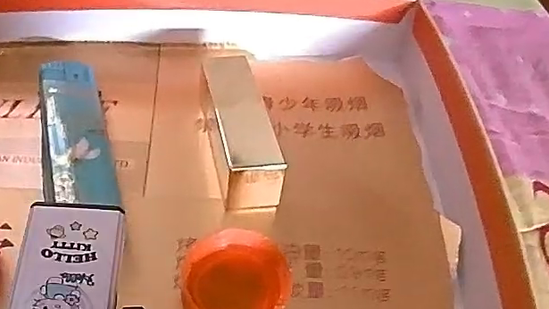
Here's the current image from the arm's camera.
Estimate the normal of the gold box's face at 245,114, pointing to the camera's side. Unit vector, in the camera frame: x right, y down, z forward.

(0.07, -0.72, -0.69)

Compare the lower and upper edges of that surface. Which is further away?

Upper.

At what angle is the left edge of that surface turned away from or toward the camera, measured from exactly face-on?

3 degrees toward.

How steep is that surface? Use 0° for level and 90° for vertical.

5 degrees.

